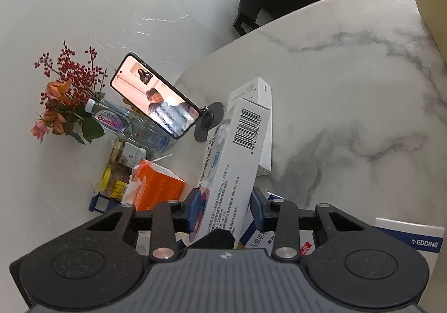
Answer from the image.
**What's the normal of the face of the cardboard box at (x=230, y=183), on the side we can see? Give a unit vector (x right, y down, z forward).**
(0.10, -0.22, -0.97)

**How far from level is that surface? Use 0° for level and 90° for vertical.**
55 degrees

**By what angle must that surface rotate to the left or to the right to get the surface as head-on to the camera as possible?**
Turn it to the left by 7 degrees

